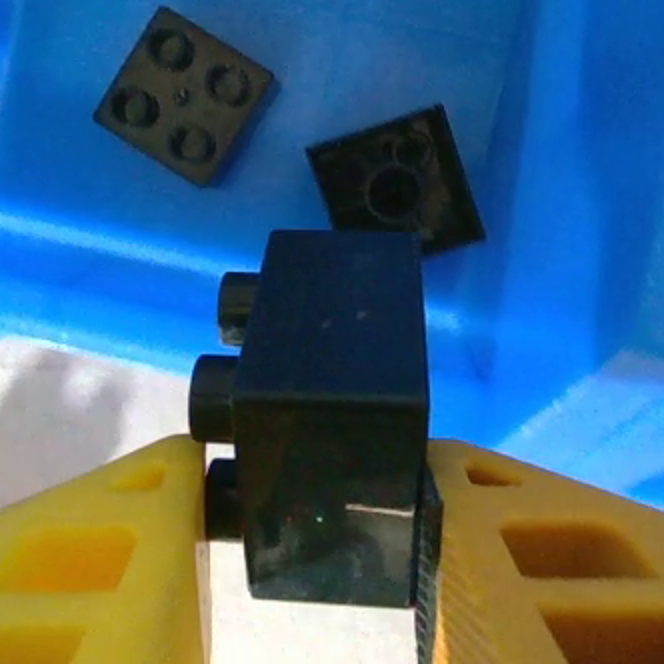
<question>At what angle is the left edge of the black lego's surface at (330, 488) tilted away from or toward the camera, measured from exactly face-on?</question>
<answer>5 deg away.</answer>
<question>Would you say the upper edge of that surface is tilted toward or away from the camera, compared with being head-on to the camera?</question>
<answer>Toward.</answer>
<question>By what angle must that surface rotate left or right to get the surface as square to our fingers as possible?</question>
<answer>Turn it 5 deg right.</answer>
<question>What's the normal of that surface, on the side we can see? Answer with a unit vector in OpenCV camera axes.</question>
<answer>(-0.07, 0.53, -0.84)</answer>
